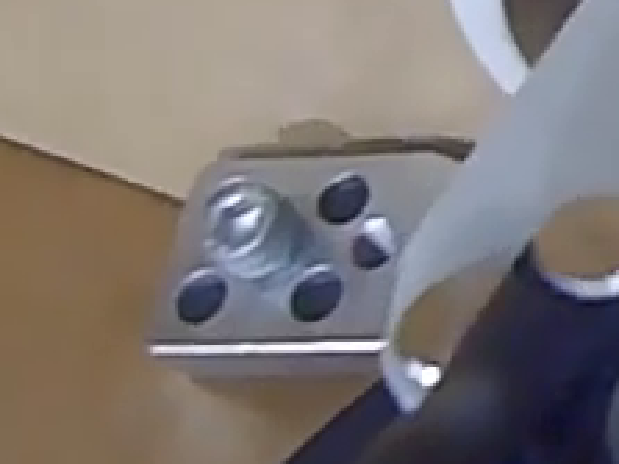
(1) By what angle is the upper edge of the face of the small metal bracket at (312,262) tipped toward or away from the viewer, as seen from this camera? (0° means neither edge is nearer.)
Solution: 21° away from the viewer.
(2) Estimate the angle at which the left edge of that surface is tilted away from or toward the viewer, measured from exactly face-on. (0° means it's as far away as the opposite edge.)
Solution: 30° away from the viewer.
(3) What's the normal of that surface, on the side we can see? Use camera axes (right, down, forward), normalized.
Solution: x=-0.48, y=-0.33, z=-0.81
